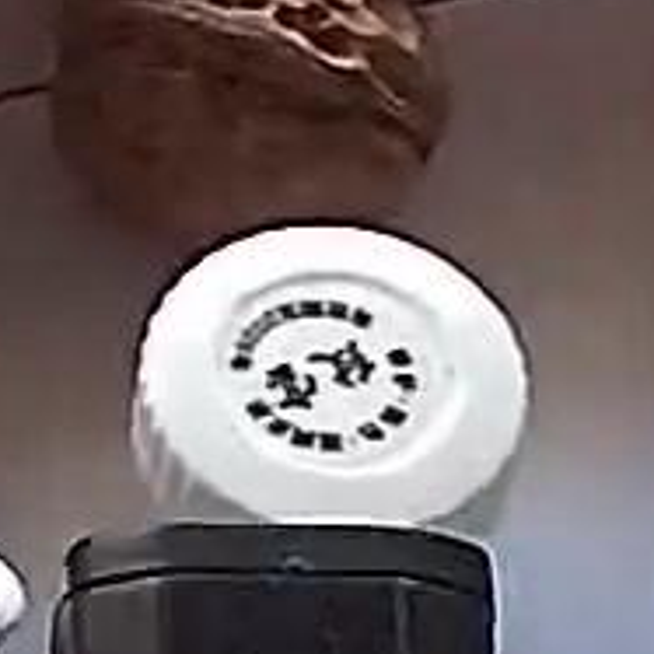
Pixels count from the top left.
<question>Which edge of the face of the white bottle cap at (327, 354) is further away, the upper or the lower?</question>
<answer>upper</answer>
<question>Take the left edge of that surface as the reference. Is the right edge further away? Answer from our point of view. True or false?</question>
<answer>true</answer>
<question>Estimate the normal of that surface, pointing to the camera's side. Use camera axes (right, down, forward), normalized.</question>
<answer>x=0.13, y=-0.61, z=-0.79</answer>
